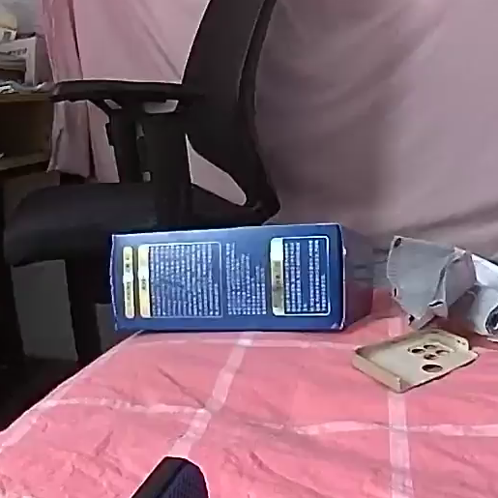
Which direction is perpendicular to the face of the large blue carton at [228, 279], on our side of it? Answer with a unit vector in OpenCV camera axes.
(-0.33, 0.00, -0.94)
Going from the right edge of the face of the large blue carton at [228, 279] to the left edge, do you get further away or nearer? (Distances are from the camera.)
Further away
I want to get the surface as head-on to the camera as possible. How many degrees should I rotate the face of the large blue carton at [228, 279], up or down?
Turn it 3 degrees up
